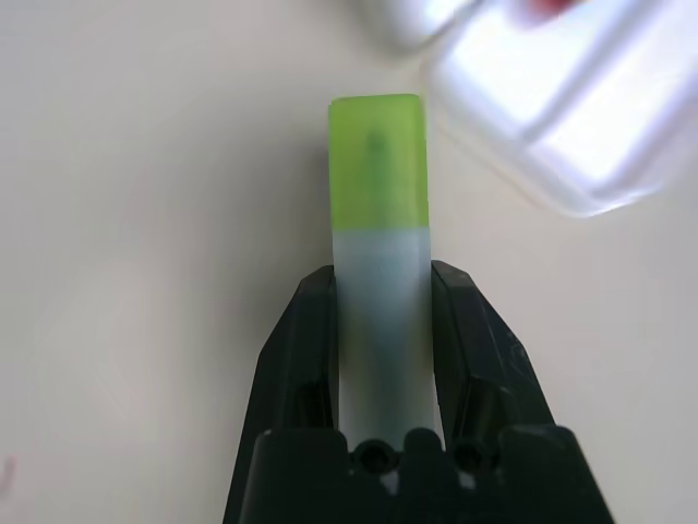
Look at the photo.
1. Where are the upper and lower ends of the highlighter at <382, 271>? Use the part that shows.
<374, 96> and <390, 449>
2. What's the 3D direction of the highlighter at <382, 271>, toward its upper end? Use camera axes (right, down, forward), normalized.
(-0.05, -1.00, -0.02)
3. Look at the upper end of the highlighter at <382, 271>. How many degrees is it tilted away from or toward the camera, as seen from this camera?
Toward the camera by 3°.
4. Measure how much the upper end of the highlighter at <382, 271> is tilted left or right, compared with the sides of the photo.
Left by 3°.
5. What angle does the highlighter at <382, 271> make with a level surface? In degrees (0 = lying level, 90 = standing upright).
5°.
